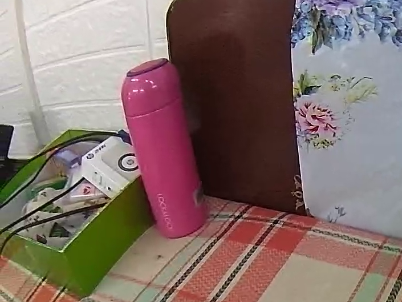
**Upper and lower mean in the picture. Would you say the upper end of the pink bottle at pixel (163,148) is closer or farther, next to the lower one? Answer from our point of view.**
Closer

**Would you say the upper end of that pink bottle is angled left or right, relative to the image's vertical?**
Left

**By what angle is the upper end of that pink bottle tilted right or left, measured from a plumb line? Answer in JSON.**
{"direction": "right", "degrees": 3}

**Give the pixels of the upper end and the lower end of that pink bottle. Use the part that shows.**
(150,60) and (185,236)

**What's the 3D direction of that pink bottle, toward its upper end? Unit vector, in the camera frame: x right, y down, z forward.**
[-0.20, -0.90, -0.38]

